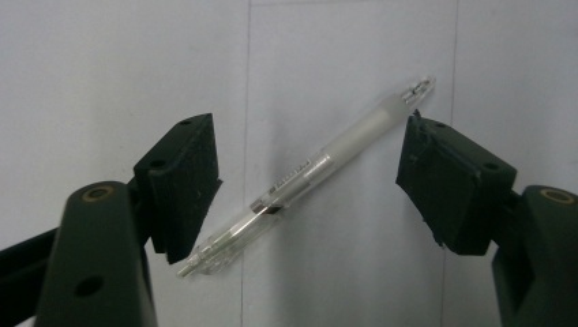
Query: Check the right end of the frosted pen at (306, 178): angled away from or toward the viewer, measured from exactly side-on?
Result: Toward.
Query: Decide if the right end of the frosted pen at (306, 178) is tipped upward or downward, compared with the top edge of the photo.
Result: Up.
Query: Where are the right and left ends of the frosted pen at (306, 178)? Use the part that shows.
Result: (431, 77) and (182, 278)
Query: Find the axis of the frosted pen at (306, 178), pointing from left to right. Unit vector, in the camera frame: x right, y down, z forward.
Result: (0.76, -0.63, -0.18)
